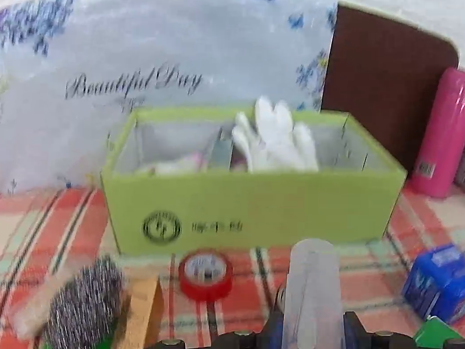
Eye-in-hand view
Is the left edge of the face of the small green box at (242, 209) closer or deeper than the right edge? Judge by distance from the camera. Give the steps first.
Normal (right, down, forward): [0.09, 0.52, -0.85]
Result: closer

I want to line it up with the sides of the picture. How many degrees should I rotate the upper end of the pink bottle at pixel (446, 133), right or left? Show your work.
Ends: upper (462, 70); lower (427, 195)
Result: turn it 16° left

